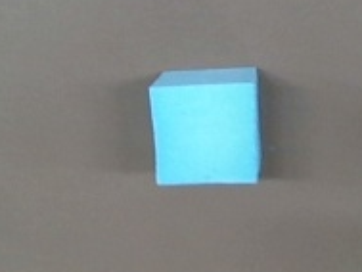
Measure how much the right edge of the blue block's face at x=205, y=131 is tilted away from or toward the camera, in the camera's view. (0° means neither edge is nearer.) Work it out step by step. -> Normal (right, down, forward): x=-0.14, y=0.25, z=-0.96
Result: toward by 6°
